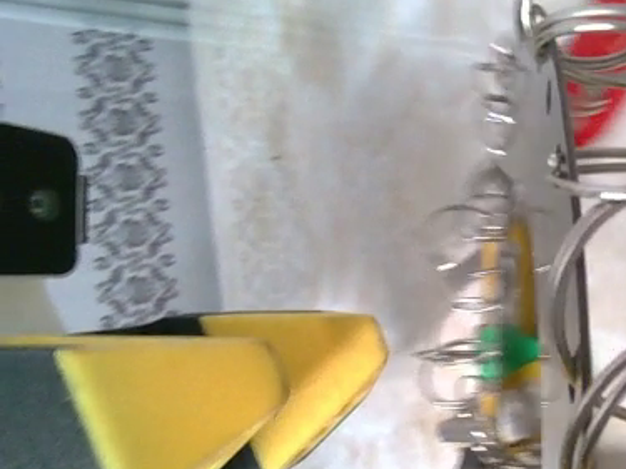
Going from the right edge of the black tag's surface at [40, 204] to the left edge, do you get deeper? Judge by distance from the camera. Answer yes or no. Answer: no
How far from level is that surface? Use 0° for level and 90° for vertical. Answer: 41 degrees
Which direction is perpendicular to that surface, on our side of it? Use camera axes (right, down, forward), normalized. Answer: x=0.90, y=0.00, z=-0.43
